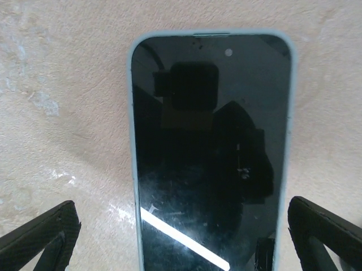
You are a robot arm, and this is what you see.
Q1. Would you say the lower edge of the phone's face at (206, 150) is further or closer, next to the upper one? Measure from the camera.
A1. further

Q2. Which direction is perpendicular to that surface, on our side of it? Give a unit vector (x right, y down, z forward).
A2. [-0.01, 0.20, -0.98]

